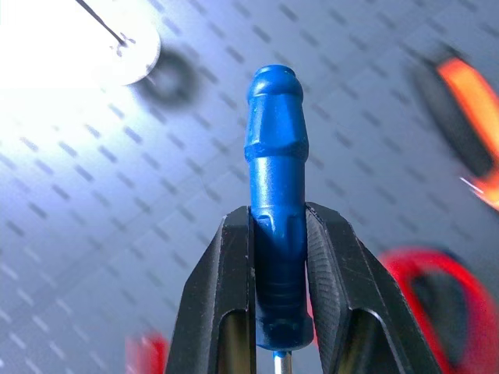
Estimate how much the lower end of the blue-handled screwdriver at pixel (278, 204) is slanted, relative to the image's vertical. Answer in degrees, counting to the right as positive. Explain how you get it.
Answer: Ends: lower (282, 351); upper (273, 64)
Result: 2
